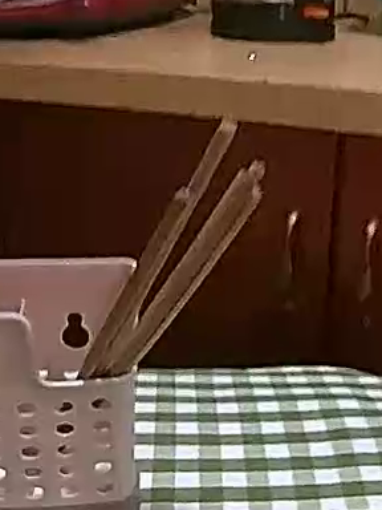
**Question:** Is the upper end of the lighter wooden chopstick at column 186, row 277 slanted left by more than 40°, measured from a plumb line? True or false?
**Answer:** False

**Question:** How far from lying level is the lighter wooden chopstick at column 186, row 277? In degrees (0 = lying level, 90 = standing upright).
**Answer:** 57°

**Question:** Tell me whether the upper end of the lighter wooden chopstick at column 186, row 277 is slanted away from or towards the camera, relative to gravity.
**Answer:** Towards

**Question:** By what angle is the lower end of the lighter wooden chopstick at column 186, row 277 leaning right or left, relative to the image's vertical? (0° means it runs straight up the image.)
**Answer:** Left by 36°

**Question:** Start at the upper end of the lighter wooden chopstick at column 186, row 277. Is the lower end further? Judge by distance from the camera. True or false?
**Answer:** True

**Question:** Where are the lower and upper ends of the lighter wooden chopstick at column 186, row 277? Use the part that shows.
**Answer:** column 105, row 388 and column 265, row 165

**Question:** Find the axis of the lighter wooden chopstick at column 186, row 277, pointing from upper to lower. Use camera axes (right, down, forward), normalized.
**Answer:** (-0.46, 0.66, 0.60)

